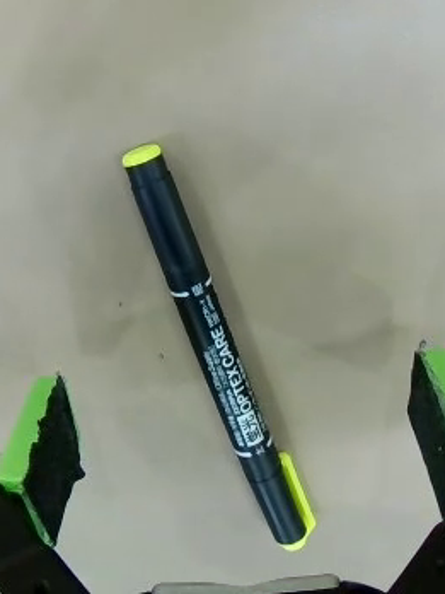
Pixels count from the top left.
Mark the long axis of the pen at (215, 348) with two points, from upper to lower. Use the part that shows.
(136, 147) and (297, 548)
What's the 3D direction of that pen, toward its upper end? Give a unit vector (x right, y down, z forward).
(-0.32, -0.85, -0.42)
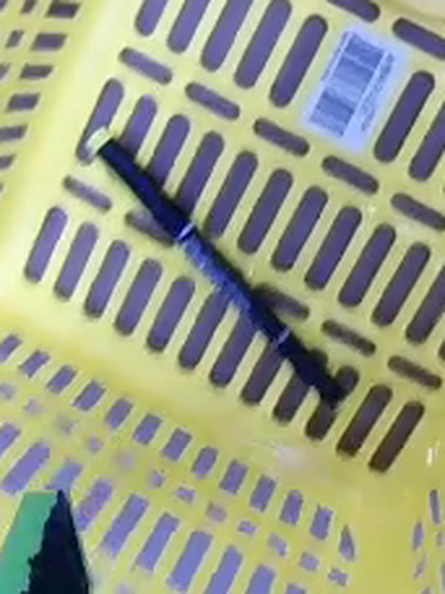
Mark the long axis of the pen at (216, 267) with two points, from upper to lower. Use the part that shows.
(94, 134) and (340, 399)
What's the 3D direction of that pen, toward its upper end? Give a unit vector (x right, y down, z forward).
(-0.68, -0.73, -0.04)
